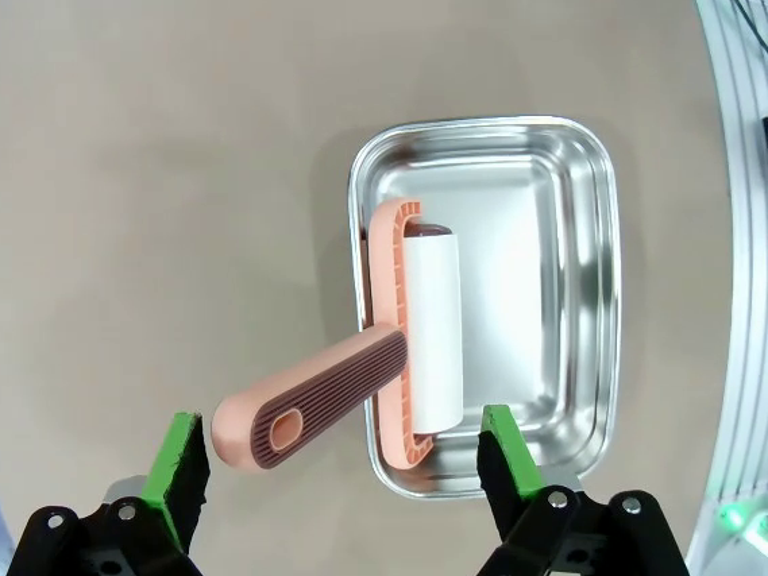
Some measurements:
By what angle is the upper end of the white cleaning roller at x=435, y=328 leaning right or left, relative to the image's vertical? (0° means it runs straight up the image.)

2 degrees left

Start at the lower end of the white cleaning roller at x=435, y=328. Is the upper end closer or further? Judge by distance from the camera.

Closer

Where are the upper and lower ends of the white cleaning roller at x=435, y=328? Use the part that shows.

x=430, y=223 and x=438, y=433

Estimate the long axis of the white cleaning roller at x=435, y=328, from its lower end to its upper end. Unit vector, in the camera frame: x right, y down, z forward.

[-0.06, -0.99, -0.09]

